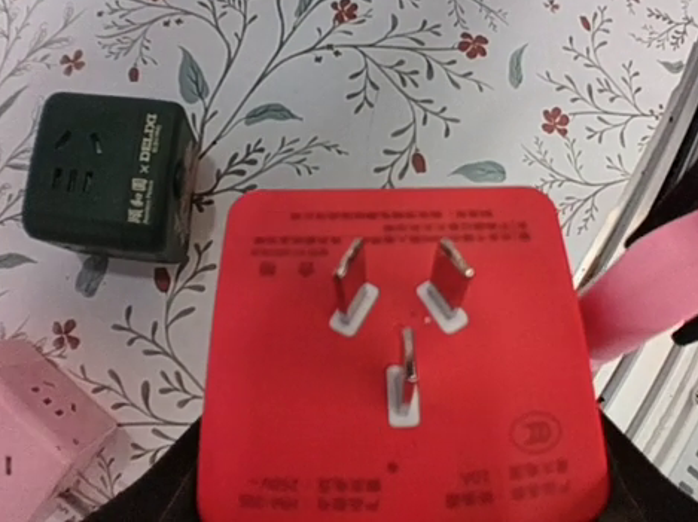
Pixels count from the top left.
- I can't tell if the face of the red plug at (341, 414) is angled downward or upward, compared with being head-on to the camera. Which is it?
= Upward
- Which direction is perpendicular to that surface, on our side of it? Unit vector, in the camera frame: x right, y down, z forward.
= [-0.04, -0.50, -0.86]
